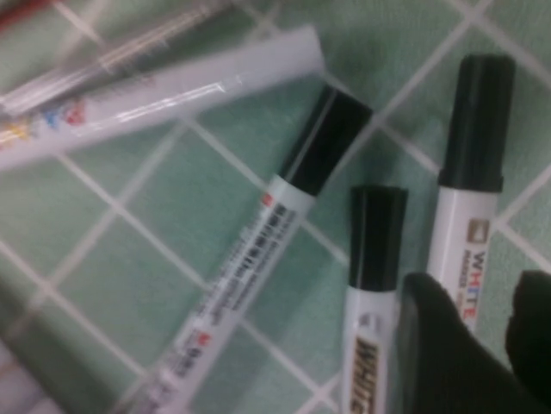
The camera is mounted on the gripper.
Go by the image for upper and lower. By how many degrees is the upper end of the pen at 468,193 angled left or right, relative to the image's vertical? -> 7° right.
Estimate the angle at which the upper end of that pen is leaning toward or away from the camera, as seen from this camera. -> 0°.
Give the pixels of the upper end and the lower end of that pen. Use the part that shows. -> 485,54 and 452,326
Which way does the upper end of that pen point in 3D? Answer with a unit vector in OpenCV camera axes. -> [0.09, -0.99, -0.07]
